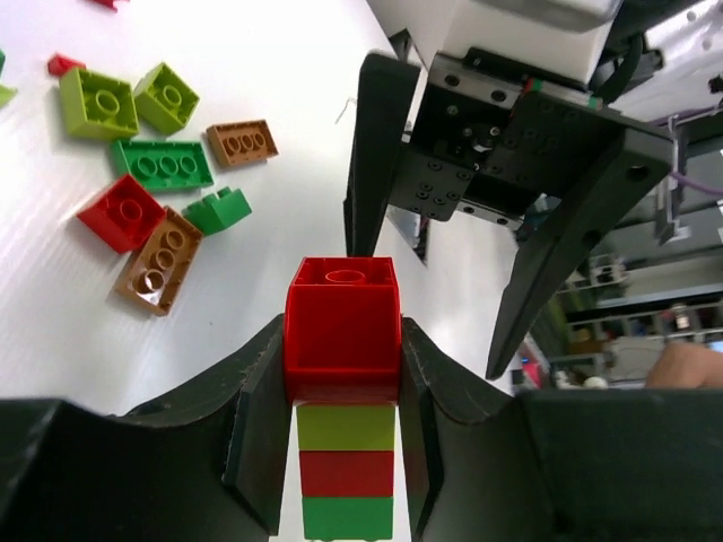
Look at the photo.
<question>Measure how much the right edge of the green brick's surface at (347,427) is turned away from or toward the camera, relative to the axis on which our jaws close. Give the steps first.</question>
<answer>Normal (right, down, forward): (0.01, 0.39, -0.92)
Line between the fingertips: (1.00, -0.01, -0.01)
Result: Away by 1 degree.</answer>
